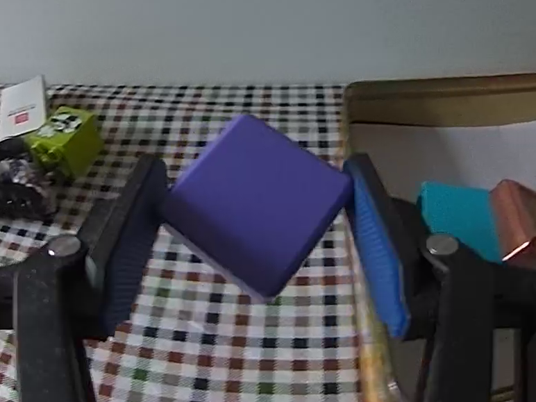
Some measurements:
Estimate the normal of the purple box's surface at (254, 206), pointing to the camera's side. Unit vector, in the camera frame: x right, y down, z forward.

[0.00, -0.30, -0.95]

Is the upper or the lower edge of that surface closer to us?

The lower edge.

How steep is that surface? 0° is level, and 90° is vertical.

24 degrees.

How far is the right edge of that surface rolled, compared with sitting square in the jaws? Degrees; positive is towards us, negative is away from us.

3

